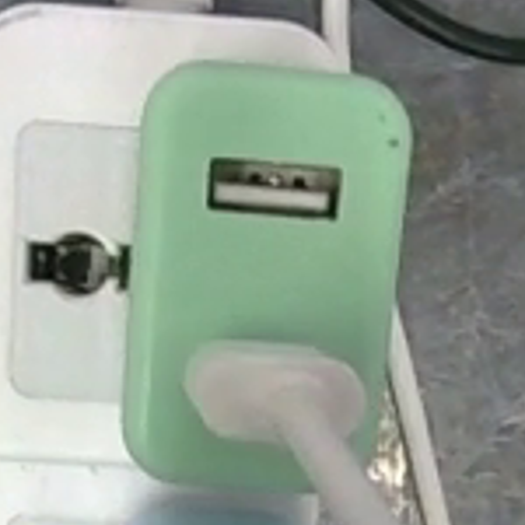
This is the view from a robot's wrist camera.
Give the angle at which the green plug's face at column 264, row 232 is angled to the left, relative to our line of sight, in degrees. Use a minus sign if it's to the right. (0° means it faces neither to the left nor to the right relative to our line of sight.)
-5
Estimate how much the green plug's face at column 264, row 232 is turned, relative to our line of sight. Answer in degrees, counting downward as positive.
-3
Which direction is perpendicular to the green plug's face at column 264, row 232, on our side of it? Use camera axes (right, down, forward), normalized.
[0.08, -0.02, -1.00]
